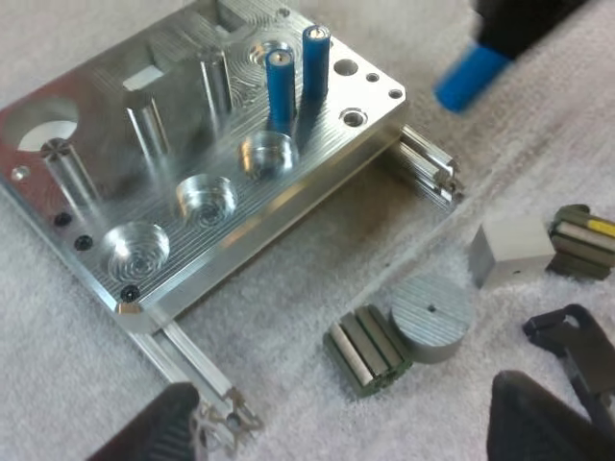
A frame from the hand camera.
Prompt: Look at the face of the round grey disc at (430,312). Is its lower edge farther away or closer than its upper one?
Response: Closer

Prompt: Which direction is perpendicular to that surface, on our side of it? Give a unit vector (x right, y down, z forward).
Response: [0.04, -0.56, -0.82]

